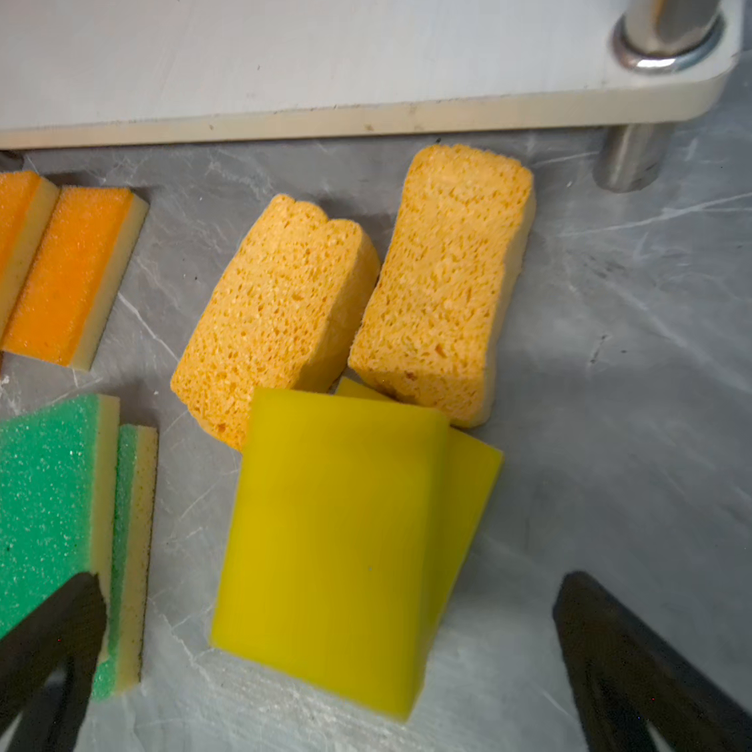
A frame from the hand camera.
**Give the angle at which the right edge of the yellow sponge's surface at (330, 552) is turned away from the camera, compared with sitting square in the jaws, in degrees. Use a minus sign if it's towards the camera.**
-19

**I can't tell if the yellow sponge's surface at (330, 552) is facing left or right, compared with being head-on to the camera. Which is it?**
Left

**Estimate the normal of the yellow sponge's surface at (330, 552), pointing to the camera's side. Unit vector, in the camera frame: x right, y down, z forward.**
x=-0.23, y=-0.19, z=-0.95

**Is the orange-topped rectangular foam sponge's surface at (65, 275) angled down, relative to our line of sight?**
No

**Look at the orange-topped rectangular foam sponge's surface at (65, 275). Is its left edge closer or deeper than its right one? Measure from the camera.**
Deeper

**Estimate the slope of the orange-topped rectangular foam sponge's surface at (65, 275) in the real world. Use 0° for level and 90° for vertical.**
2°

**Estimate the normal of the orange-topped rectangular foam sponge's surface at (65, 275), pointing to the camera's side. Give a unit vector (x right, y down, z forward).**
x=-0.25, y=-0.23, z=-0.94

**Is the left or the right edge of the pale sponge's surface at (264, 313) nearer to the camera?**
Right

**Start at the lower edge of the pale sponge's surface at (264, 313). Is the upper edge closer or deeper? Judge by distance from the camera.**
Deeper

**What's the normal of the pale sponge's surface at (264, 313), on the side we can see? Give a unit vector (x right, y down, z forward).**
x=-0.30, y=-0.24, z=-0.92

